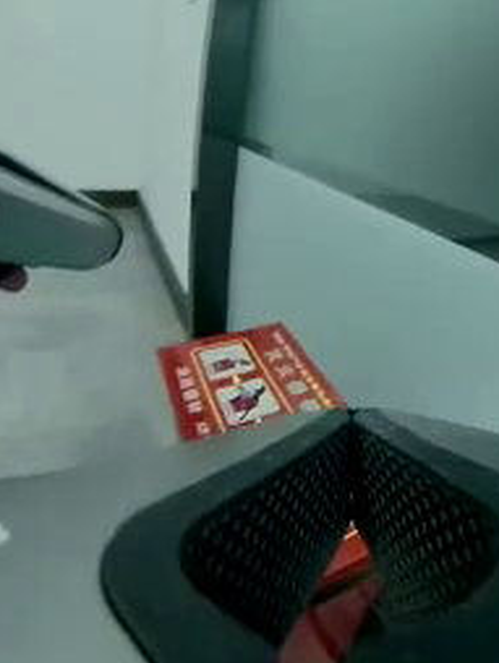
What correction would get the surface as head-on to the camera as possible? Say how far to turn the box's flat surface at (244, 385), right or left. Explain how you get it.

Normal (right, down, forward): x=-0.03, y=-0.81, z=-0.58
Result: turn it 4° right

